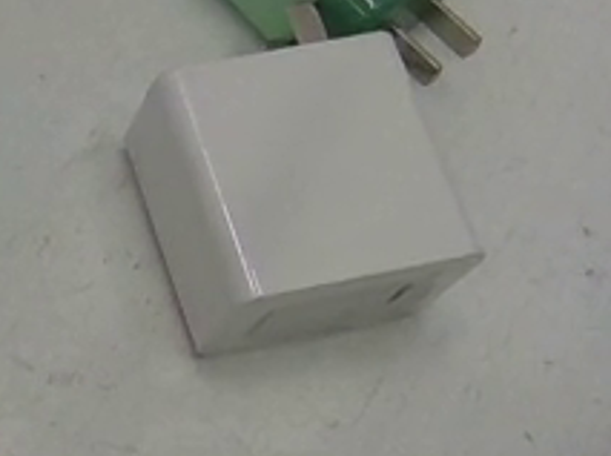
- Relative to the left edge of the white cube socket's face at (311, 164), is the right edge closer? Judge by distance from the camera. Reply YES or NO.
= NO
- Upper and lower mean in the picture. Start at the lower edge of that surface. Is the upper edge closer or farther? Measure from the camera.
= farther
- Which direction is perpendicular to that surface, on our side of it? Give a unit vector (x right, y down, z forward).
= [0.40, -0.47, -0.79]
